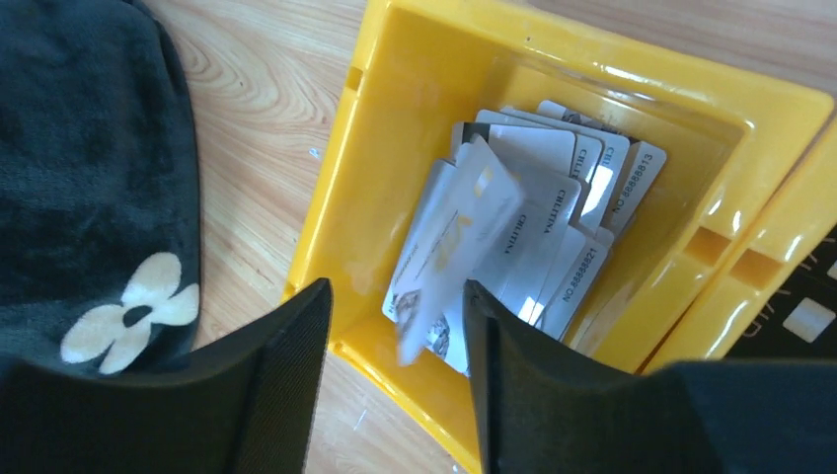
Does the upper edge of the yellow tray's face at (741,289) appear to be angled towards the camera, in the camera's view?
Yes.
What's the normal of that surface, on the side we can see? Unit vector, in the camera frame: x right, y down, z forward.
[-0.64, 0.11, -0.76]
